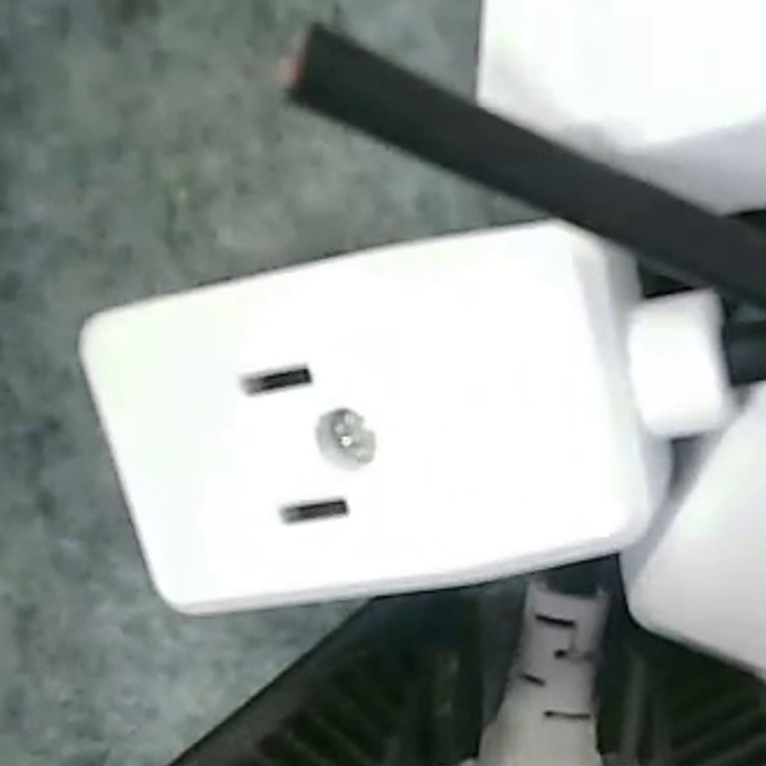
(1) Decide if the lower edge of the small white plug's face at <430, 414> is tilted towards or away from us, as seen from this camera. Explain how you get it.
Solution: Normal (right, down, forward): (-0.34, 0.15, -0.93)
Result: away
